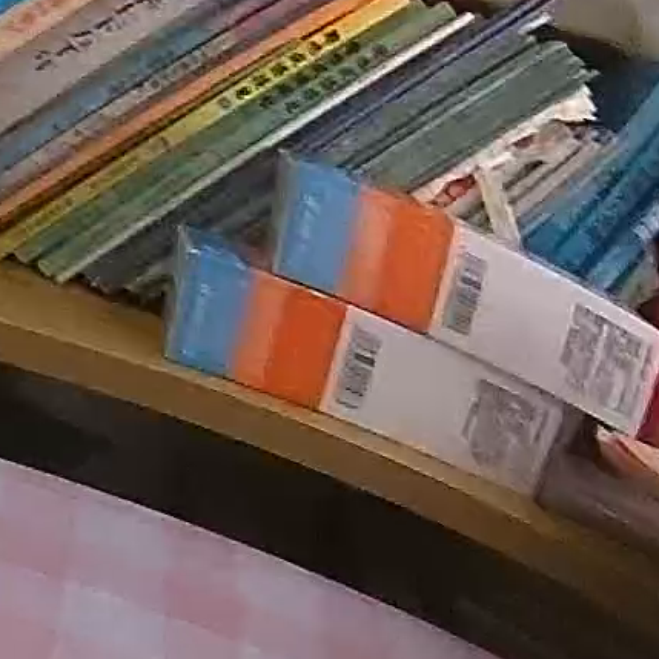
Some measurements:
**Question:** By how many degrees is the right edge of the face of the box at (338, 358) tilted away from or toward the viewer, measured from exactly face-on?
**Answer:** away by 8 deg

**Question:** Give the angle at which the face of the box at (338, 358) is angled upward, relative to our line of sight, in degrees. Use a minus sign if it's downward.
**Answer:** -11

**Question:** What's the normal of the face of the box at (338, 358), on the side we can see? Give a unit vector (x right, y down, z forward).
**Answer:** x=0.14, y=0.16, z=-0.98

